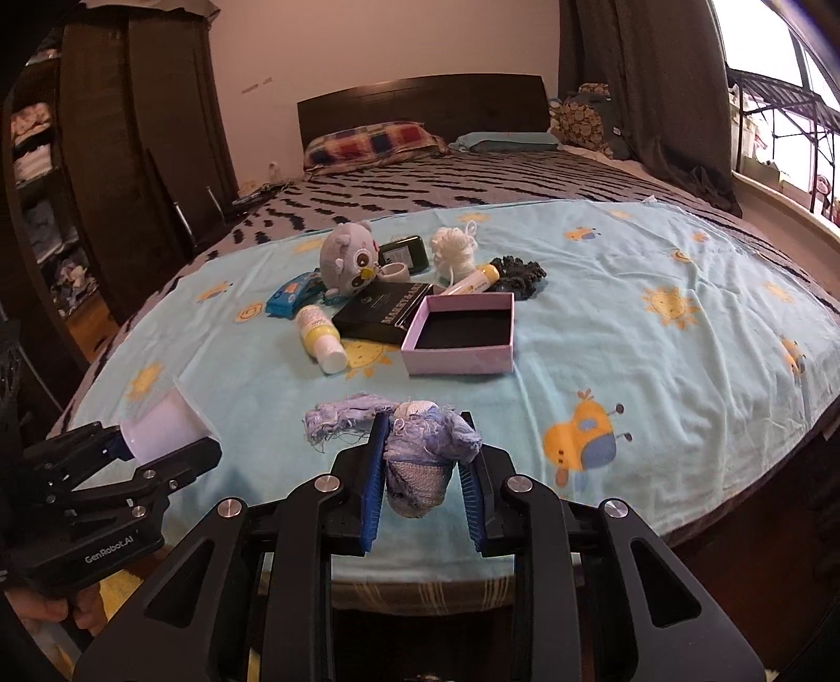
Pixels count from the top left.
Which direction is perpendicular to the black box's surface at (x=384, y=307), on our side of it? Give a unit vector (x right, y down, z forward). (-0.21, -0.79, -0.58)
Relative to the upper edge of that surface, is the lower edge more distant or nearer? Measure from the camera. nearer
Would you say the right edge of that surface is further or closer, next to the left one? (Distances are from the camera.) closer
